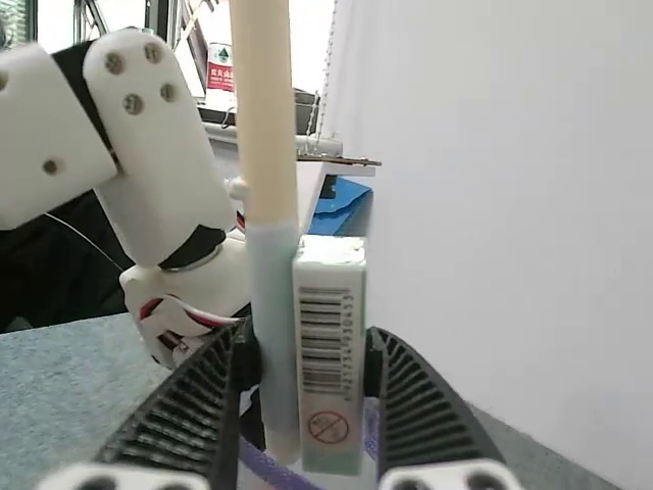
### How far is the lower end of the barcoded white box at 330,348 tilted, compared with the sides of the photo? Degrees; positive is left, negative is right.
-1

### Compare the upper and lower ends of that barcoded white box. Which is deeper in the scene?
the lower end

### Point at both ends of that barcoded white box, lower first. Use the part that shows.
331,475 and 328,235

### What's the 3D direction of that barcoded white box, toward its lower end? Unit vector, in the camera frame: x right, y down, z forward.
(0.01, 0.93, 0.37)

